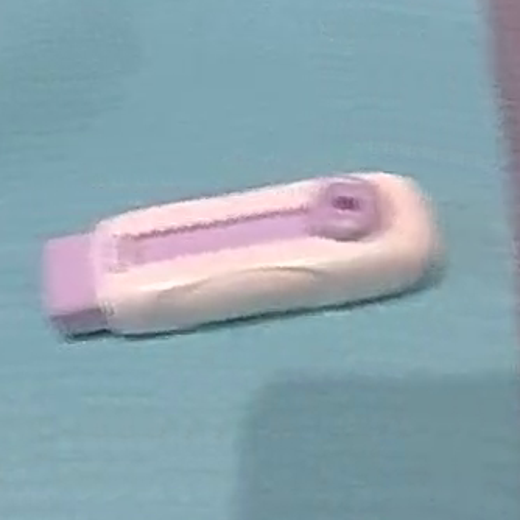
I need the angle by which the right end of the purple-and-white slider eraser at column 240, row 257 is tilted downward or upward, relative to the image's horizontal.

11° up

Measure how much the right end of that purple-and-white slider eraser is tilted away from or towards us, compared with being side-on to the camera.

2° towards

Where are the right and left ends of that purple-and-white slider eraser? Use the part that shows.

column 439, row 222 and column 42, row 296

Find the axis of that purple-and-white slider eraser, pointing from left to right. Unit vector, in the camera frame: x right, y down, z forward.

(0.98, -0.18, -0.02)

